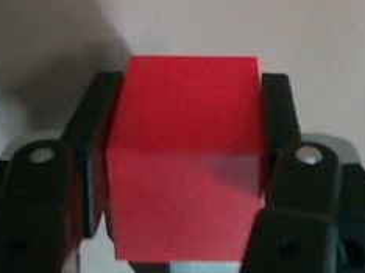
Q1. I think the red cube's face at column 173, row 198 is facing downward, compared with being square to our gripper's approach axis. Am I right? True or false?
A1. True

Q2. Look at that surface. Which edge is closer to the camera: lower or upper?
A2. Upper

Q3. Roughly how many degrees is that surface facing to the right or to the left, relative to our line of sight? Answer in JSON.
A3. {"direction": "left", "degrees": 7}

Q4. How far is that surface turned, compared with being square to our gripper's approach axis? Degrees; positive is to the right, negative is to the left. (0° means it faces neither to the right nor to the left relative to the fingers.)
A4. -1

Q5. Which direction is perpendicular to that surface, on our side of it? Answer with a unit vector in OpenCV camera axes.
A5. [-0.08, 0.67, -0.74]

